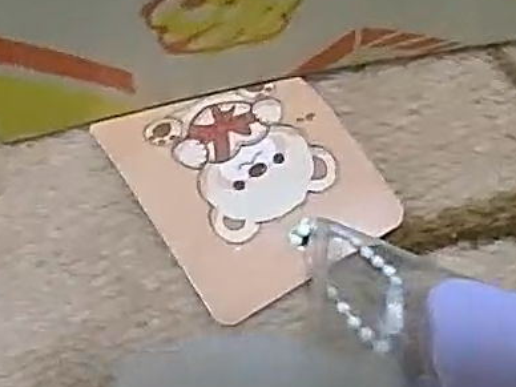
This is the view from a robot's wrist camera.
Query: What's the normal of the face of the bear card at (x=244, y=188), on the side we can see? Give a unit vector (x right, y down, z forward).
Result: x=0.03, y=-0.41, z=-0.91
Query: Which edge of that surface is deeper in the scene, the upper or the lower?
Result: the upper edge
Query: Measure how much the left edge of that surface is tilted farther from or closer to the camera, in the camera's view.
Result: 1 degree closer to the camera
